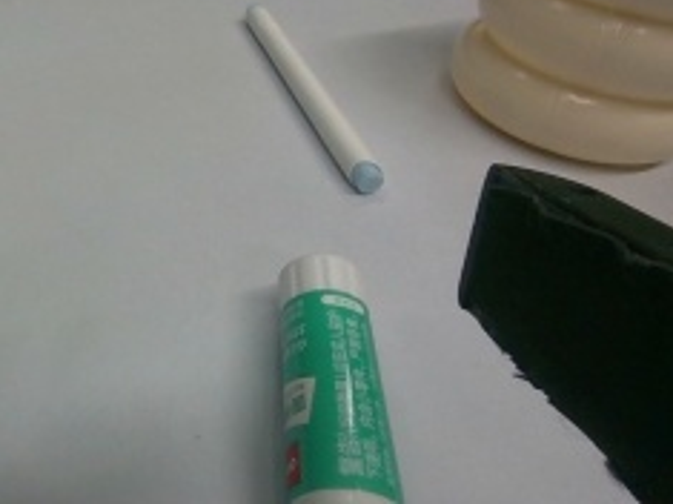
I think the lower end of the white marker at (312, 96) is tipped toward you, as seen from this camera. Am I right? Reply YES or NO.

YES

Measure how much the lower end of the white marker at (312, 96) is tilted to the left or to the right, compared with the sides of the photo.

To the right by 34°

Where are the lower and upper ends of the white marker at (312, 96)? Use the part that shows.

(376, 190) and (250, 7)

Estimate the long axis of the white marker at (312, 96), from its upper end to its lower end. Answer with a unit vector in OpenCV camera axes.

[0.37, 0.73, -0.58]

